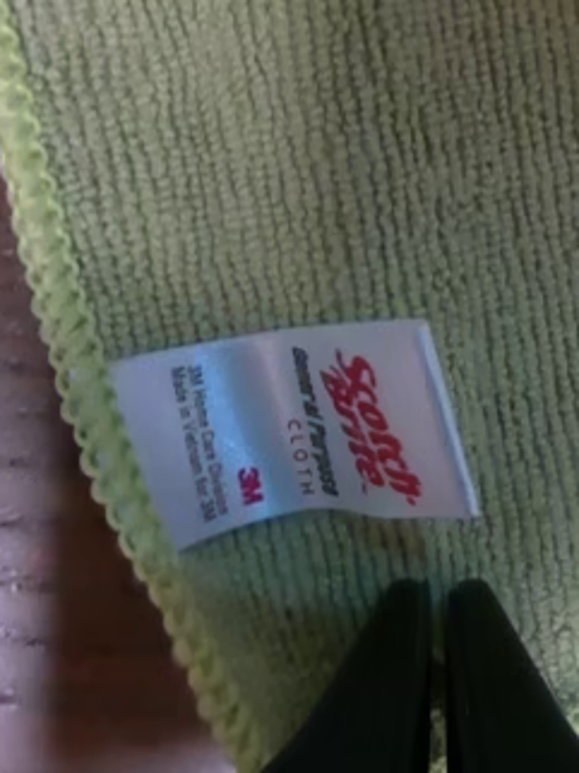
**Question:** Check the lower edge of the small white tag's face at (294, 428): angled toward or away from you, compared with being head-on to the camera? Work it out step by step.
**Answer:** Normal (right, down, forward): (0.01, 0.16, -0.99)
Result: Away.

